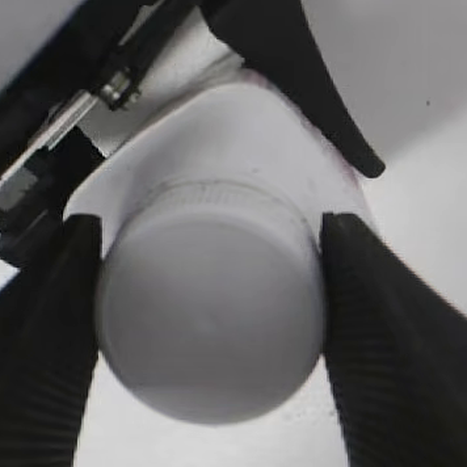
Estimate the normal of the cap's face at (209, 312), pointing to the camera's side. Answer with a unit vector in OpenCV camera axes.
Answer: (-0.10, 0.32, -0.94)
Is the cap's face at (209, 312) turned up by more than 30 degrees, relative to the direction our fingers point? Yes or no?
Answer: No
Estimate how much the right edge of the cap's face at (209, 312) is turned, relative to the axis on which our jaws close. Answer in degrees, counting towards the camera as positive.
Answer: 9
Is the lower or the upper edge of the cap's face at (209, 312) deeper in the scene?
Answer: The lower edge
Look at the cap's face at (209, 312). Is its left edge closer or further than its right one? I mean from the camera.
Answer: Further
